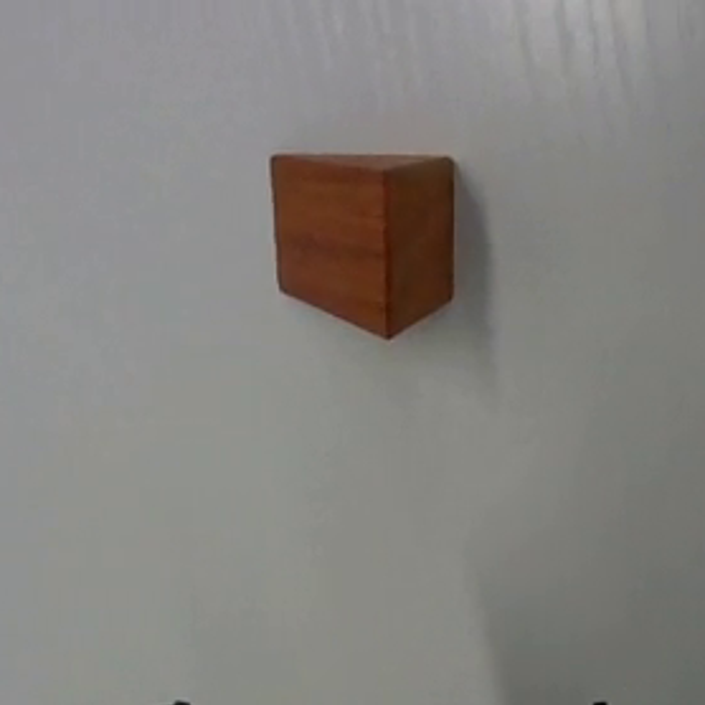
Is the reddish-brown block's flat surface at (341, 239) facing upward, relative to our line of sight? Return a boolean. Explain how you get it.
Normal (right, down, forward): (-0.90, 0.13, -0.41)
Result: false

